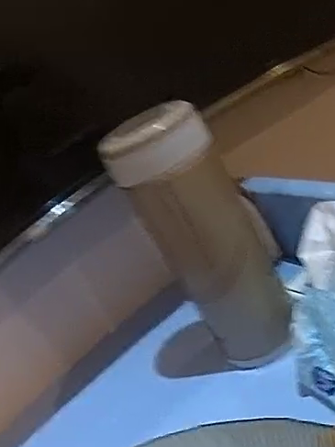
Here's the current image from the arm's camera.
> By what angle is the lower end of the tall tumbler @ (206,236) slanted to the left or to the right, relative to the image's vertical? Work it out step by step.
Ends: lower (273,358); upper (136,116)
Result: 29 degrees right
